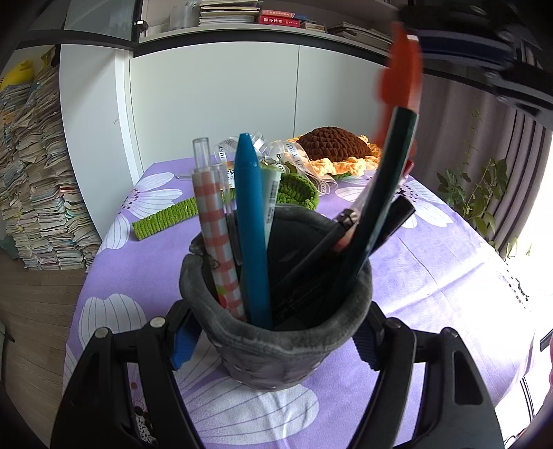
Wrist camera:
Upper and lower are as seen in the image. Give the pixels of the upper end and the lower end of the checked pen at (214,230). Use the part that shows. (200,138) and (237,321)
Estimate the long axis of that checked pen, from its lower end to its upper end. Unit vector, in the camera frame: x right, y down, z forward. x=-0.14, y=-0.97, z=-0.20
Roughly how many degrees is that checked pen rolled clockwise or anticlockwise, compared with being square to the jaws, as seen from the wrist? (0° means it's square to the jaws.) 9° anticlockwise
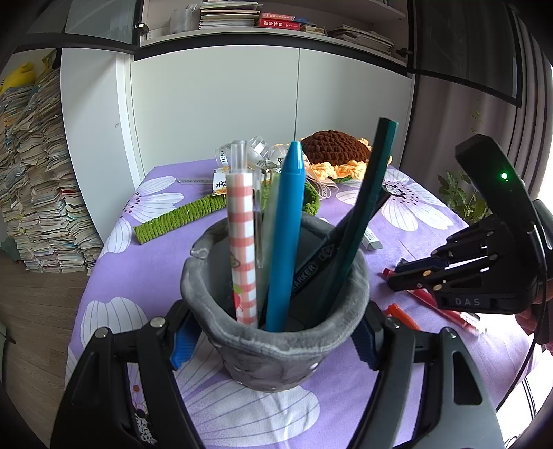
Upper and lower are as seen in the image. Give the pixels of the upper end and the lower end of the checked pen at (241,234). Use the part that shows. (241,140) and (247,328)
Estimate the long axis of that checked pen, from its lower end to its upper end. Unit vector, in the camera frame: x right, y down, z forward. x=0.01, y=-0.97, z=-0.24
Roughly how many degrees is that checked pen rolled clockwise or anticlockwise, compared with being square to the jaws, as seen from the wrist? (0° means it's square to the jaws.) 0°
